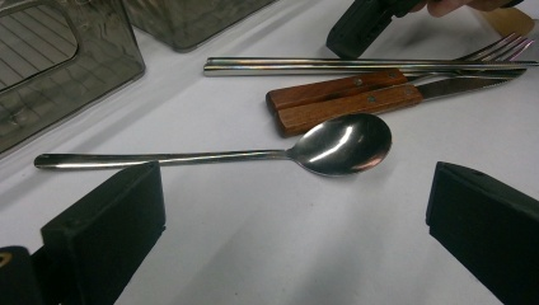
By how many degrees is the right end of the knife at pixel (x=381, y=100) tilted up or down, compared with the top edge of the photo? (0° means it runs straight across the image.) Up by 11°
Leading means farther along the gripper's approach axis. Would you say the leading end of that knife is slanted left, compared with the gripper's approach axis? Nope
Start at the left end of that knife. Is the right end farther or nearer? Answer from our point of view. Farther
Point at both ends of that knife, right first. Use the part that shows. (x=525, y=72) and (x=276, y=120)
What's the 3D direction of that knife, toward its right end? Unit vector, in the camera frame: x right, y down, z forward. [0.94, -0.21, 0.27]
